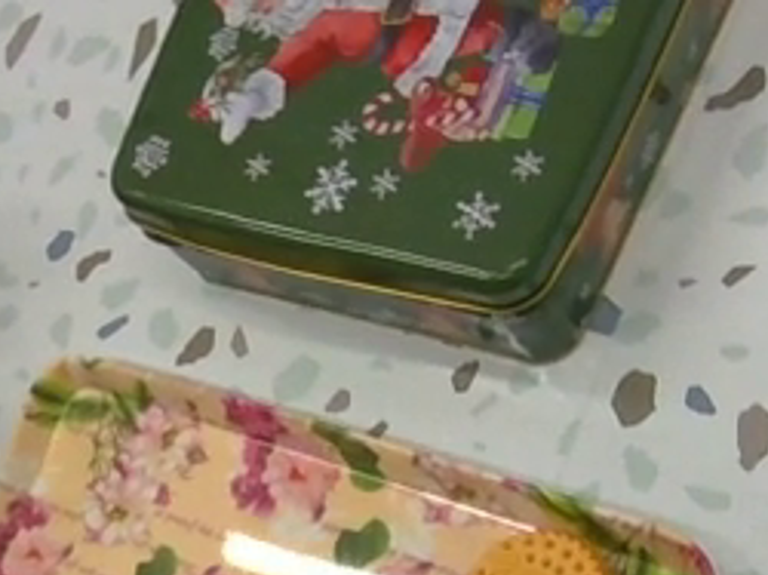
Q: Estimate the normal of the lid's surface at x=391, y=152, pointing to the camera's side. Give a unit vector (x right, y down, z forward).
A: (-0.34, -0.39, -0.85)
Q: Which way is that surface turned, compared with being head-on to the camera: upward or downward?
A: upward
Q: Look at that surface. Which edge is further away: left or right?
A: the left edge
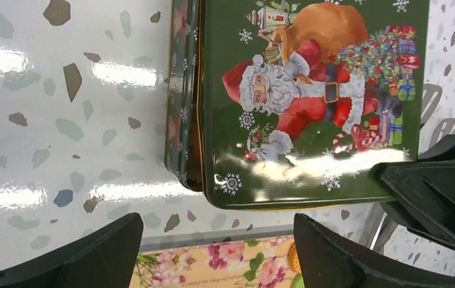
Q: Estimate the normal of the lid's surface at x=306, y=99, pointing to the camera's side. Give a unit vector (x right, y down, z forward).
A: (0.21, 0.00, -0.98)
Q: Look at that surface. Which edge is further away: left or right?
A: the right edge
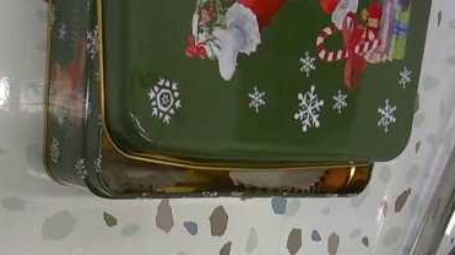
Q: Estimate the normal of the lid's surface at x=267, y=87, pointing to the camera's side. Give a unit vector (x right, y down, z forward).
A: (0.67, -0.05, -0.74)
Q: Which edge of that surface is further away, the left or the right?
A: the right edge
